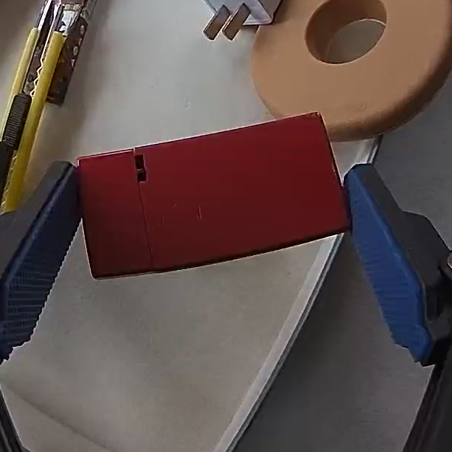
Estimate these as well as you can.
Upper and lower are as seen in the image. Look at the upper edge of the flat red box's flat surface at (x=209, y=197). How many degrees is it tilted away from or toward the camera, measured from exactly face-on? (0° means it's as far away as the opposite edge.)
Away from the camera by 5 deg.

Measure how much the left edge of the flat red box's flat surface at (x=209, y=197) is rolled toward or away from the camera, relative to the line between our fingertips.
0 deg.

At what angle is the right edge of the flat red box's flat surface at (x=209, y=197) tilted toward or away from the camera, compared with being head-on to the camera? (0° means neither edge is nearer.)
0 deg.

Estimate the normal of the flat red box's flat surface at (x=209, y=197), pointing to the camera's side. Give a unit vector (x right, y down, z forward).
[0.03, -0.03, -1.00]

